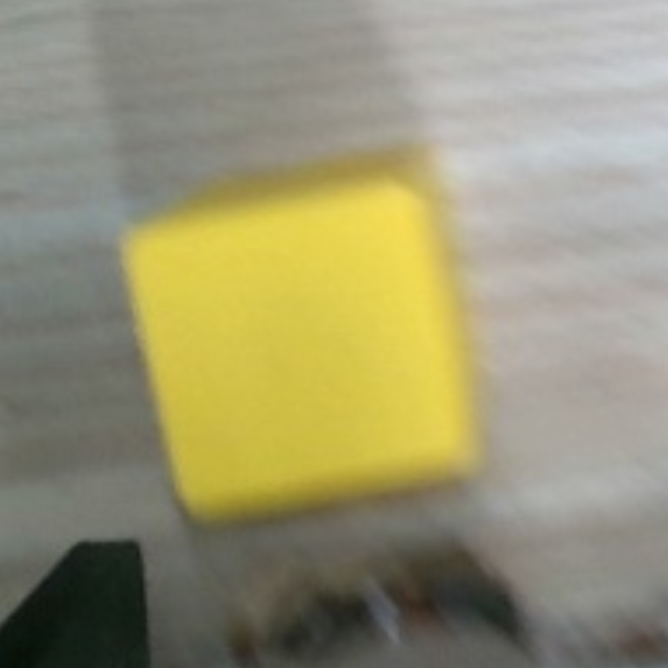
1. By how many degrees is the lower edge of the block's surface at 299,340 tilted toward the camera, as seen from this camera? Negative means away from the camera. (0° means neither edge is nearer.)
-13
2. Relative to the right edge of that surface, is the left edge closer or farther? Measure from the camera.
farther
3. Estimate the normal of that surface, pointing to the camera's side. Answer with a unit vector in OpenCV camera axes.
(-0.13, 0.21, -0.97)
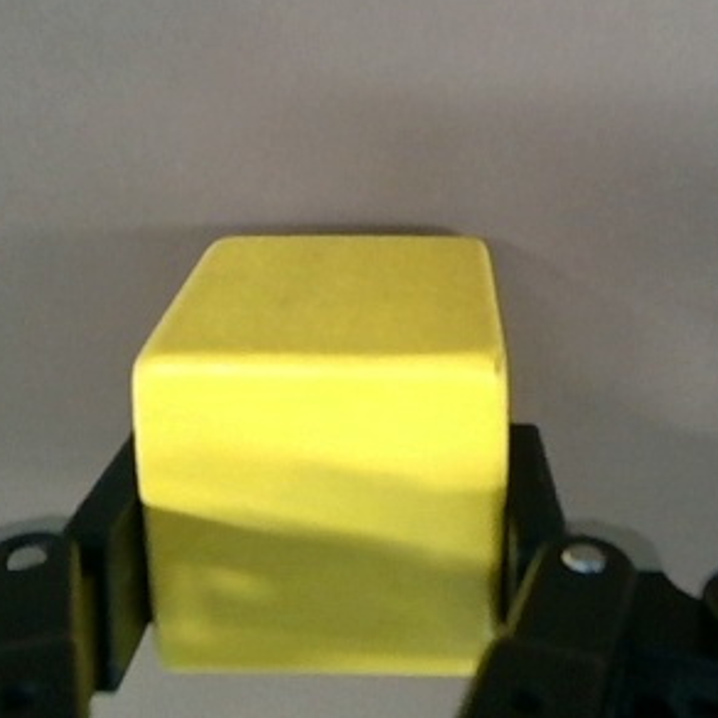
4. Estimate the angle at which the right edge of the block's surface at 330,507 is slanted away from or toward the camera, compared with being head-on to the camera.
toward by 6 deg
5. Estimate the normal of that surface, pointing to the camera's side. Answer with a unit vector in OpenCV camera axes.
(-0.07, 0.39, -0.92)
